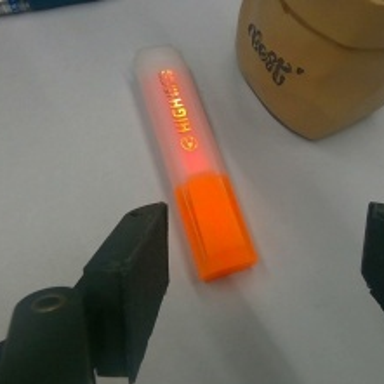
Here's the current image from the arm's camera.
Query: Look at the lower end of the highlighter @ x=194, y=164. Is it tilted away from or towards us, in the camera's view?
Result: towards
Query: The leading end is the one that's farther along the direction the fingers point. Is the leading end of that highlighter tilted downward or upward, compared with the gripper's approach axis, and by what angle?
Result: 49° up
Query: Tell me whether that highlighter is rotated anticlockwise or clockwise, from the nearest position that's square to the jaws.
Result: anticlockwise
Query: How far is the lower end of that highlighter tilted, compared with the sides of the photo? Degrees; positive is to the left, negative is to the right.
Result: -18
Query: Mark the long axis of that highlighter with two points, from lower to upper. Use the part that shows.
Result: x=230, y=273 and x=155, y=45
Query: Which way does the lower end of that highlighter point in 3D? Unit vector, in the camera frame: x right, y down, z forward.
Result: x=0.27, y=0.86, z=-0.44
